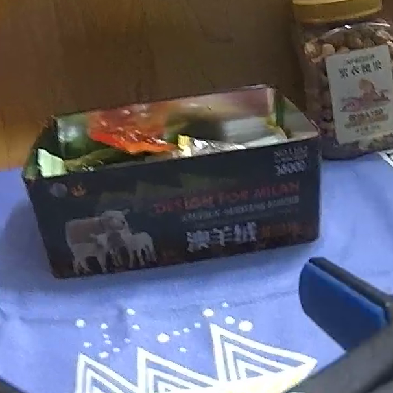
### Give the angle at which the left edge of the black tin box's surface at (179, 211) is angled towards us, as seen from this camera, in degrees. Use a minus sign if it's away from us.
6

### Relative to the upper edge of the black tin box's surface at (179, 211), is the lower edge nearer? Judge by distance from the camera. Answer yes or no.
No

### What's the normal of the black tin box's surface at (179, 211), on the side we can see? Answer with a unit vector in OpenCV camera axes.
[0.13, 0.49, -0.87]

